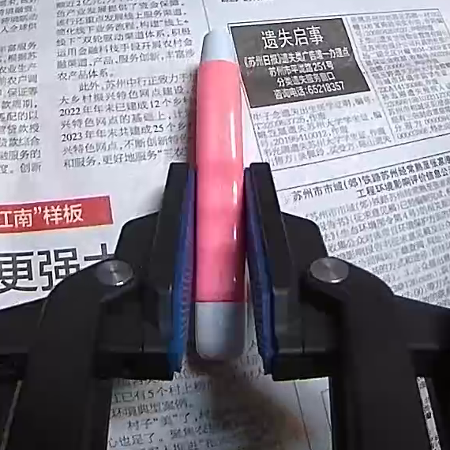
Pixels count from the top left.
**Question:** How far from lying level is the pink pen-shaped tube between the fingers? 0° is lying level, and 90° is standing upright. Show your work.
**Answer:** Ends: lower x=218, y=359; upper x=217, y=28
Axis, upper to lower (right, down, forward): x=0.01, y=0.98, z=-0.17
Up: x=0.14, y=-0.24, z=-0.96
Result: 4°

